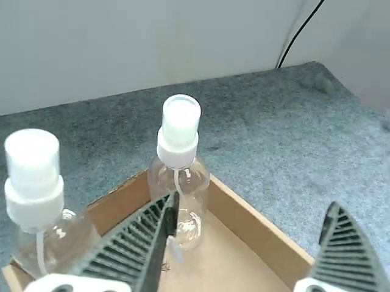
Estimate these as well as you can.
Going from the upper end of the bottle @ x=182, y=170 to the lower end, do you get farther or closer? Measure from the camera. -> Farther.
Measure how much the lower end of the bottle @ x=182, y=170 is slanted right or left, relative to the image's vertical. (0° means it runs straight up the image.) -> 9 degrees right.
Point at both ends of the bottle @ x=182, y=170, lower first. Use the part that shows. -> x=194, y=249 and x=170, y=95
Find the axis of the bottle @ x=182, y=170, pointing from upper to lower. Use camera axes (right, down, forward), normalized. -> (0.06, 0.68, 0.73)
